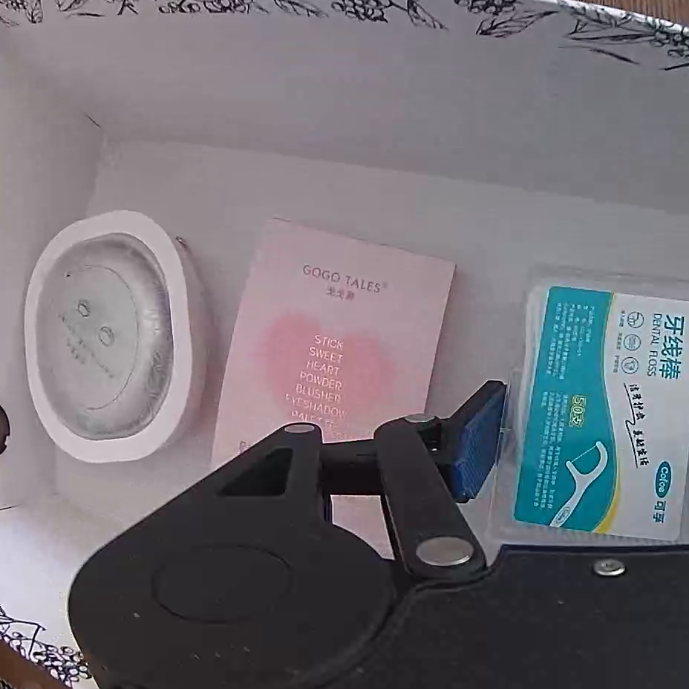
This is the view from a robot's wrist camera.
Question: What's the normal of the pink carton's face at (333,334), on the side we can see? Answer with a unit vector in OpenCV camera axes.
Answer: (-0.20, -0.12, -0.97)

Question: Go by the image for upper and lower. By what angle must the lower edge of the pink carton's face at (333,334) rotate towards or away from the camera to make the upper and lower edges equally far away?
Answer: turn it 8 degrees away from the camera

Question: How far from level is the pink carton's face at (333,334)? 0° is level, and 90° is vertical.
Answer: 2 degrees

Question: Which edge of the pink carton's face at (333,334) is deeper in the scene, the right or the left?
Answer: left

